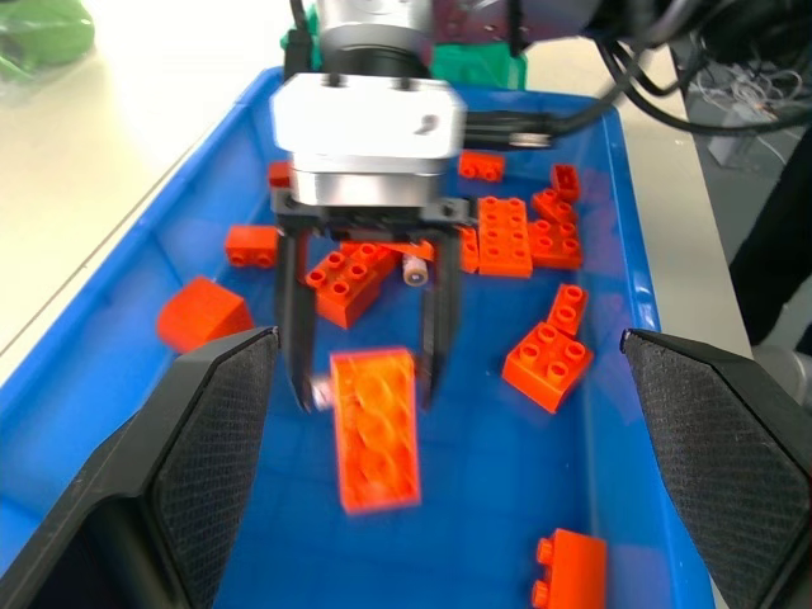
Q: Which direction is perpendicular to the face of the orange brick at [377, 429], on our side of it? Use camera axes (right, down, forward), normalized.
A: x=0.07, y=-0.02, z=-1.00
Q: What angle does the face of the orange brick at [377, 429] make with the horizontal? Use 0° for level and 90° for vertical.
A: 41 deg
